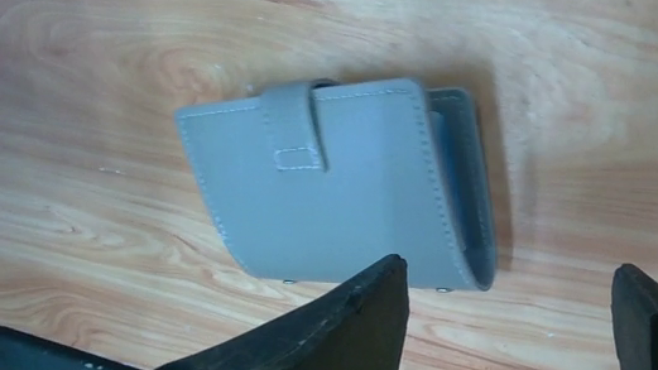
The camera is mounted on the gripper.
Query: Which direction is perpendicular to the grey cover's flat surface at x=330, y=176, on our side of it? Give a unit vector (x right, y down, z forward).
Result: (-0.57, 0.39, -0.72)
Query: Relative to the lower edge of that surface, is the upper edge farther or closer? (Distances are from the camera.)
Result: closer
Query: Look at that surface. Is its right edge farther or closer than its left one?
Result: closer
